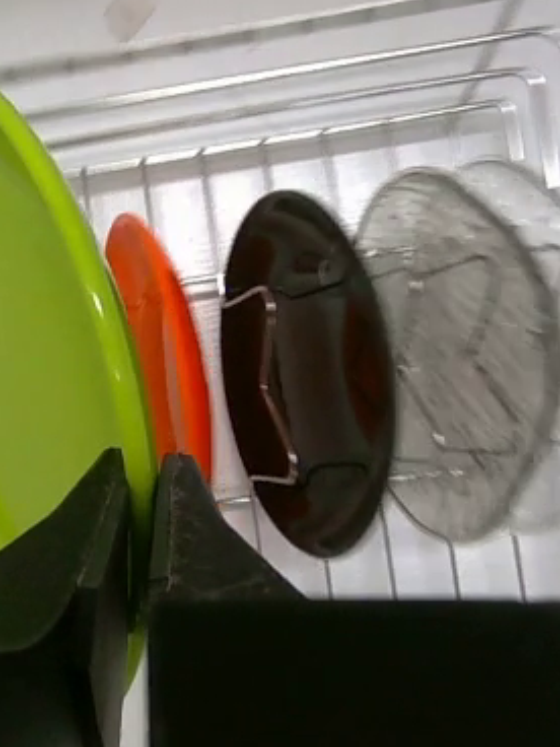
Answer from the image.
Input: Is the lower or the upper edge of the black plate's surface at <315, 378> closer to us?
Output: upper
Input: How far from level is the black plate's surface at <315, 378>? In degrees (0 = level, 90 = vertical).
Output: 63 deg
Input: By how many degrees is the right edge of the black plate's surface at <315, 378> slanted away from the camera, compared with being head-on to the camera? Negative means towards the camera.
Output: -58
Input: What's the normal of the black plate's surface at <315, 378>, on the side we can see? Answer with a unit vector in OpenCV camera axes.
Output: x=-0.86, y=0.12, z=-0.49
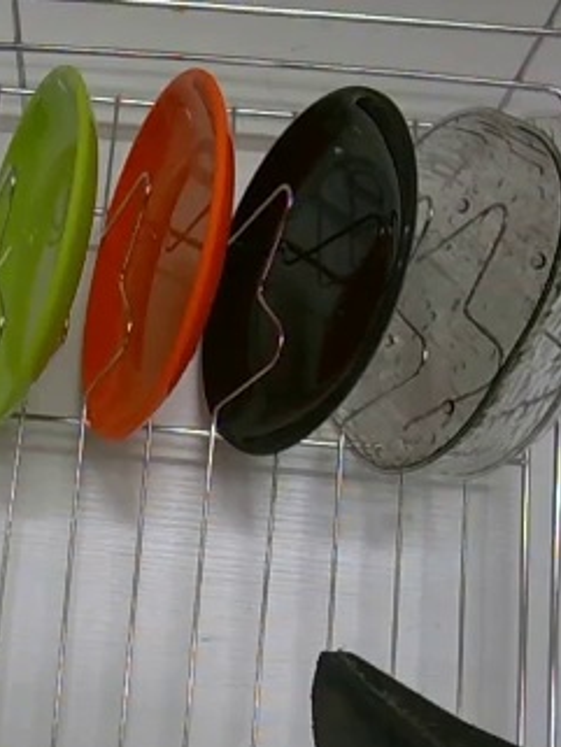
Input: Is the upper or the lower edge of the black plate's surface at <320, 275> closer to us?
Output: lower
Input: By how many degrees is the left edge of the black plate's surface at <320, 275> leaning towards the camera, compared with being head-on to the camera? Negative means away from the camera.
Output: -54
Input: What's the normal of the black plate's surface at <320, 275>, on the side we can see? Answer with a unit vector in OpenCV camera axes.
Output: x=-0.80, y=-0.25, z=-0.55
